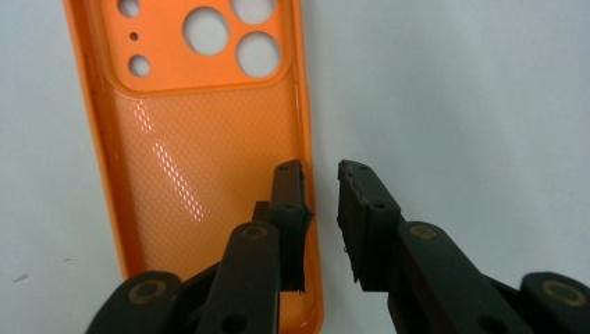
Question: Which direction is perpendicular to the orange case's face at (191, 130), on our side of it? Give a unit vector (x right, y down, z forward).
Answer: (0.09, 0.17, -0.98)

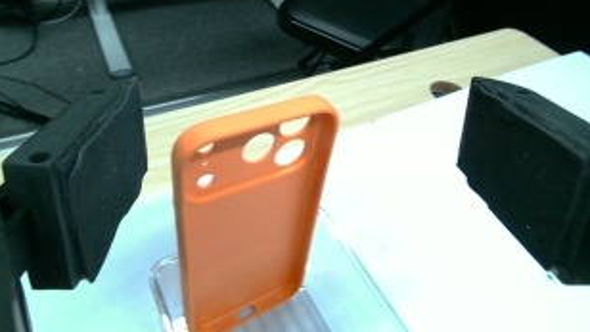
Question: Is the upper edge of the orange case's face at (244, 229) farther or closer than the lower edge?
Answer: closer

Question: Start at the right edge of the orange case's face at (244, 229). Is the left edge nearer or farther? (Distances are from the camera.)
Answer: nearer

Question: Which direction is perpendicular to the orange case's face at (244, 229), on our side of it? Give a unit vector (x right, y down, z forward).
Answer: (0.49, 0.61, -0.61)

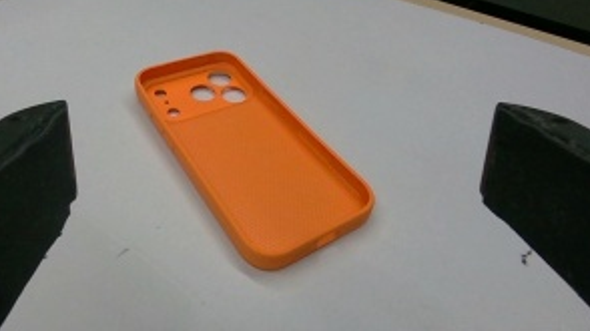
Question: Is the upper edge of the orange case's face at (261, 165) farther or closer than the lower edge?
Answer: farther

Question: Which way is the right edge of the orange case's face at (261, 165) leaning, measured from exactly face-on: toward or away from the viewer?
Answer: away

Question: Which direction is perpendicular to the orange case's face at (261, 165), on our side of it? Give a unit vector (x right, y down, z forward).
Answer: (0.16, -0.69, -0.71)

